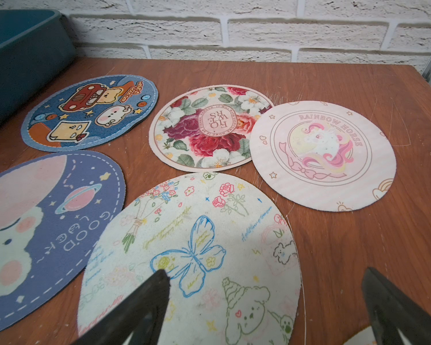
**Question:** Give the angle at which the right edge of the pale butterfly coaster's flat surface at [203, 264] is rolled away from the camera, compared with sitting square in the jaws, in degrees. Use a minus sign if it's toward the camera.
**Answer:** -1

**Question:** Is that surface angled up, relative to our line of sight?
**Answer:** Yes.

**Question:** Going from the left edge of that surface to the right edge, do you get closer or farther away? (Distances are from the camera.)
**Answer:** Closer.

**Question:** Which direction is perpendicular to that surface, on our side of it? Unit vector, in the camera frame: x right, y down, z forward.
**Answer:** (-0.22, -0.61, -0.76)

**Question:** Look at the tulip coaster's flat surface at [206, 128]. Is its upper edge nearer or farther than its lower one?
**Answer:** Farther.

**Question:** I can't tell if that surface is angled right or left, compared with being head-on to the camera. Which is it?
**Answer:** Left.

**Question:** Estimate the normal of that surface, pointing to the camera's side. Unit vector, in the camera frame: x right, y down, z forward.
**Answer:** (-0.21, -0.62, -0.76)

